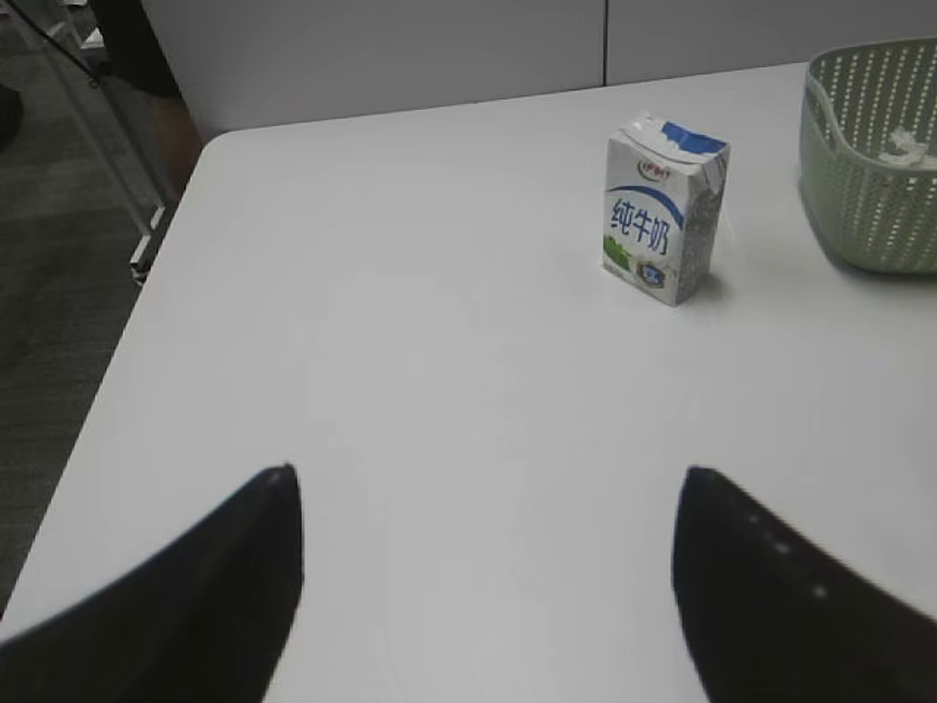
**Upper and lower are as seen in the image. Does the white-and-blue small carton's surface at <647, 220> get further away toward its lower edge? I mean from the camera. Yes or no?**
yes

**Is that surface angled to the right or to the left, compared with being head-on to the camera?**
left

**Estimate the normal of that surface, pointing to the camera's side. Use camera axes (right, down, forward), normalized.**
x=-0.74, y=0.56, z=-0.37

